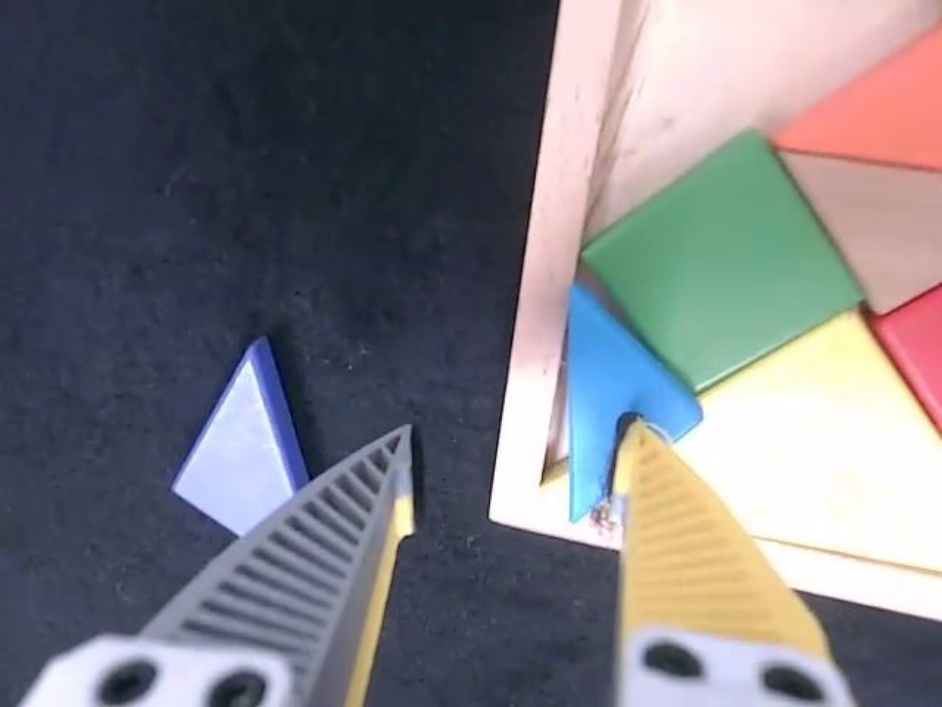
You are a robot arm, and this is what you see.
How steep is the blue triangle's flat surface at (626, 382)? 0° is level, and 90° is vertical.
10 degrees.
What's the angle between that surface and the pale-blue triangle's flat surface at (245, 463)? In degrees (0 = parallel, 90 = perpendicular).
9 degrees.
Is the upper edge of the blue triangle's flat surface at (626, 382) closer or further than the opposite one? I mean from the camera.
Closer.
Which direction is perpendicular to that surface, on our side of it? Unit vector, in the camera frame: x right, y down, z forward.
x=-0.05, y=0.27, z=-0.96
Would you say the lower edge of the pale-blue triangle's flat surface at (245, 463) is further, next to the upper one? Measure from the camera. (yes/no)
Yes.
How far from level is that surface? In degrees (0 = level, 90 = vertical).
2 degrees.
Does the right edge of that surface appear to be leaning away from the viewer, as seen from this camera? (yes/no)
No.
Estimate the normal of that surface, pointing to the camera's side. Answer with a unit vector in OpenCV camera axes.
x=-0.18, y=0.34, z=-0.92
